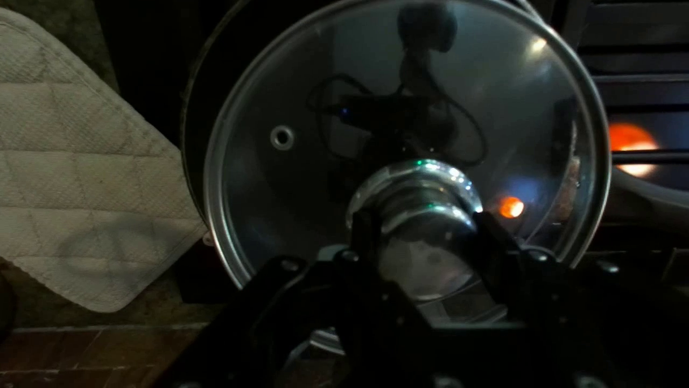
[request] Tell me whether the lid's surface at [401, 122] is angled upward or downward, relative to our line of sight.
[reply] downward
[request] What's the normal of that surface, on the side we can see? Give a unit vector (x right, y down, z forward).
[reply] x=0.02, y=0.43, z=-0.90
